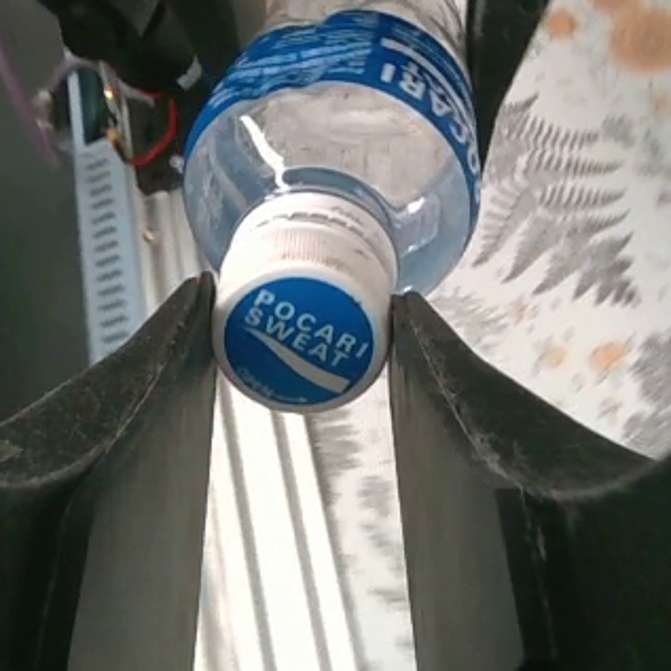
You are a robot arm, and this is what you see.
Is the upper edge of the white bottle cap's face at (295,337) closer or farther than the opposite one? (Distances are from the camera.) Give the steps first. Normal (right, down, forward): (-0.07, 0.50, -0.87)
Result: closer
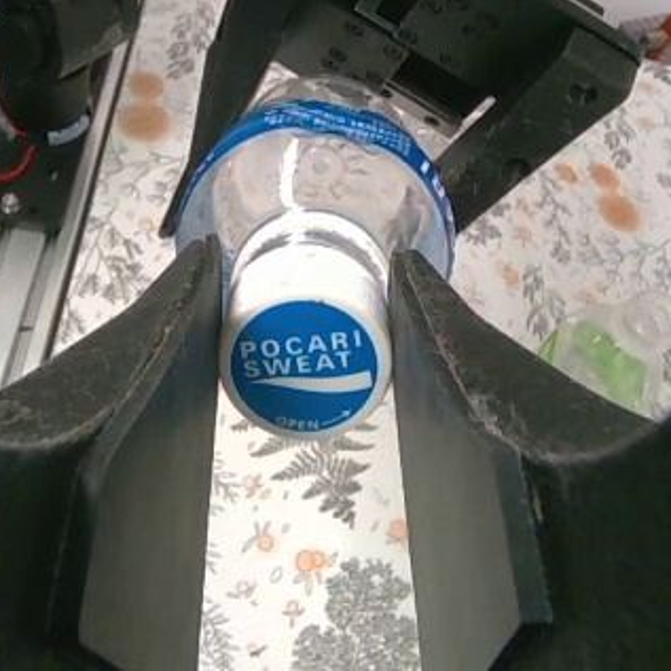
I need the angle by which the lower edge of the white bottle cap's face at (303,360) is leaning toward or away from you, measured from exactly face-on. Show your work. Normal (right, down, forward): (0.00, 0.42, -0.91)
Result: 27 degrees away
